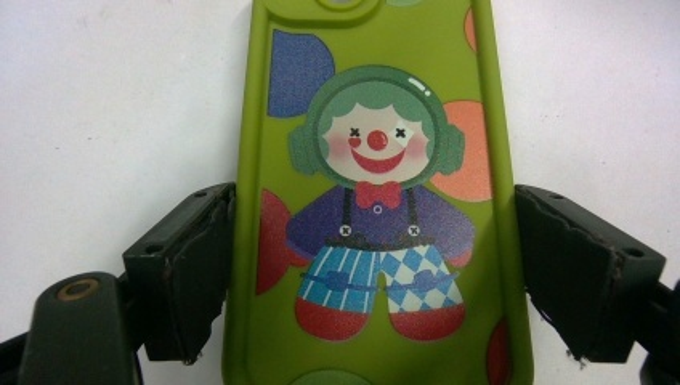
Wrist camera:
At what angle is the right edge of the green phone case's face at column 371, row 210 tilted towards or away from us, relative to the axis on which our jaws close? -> 1° towards
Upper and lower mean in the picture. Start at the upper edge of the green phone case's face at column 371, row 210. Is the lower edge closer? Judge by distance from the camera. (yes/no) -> Yes
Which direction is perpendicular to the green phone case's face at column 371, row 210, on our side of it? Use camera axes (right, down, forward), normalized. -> (-0.01, -0.23, -0.97)
